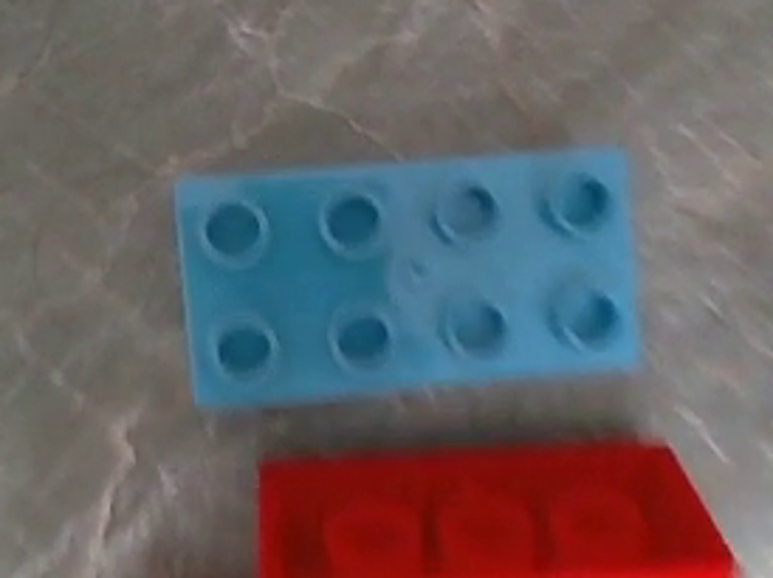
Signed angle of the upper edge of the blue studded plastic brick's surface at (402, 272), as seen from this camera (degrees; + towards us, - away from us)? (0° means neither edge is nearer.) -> 2
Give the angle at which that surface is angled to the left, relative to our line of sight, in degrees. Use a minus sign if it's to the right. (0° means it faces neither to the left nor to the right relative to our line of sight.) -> -6
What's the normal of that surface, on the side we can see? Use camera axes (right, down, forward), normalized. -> [0.09, 0.04, -1.00]
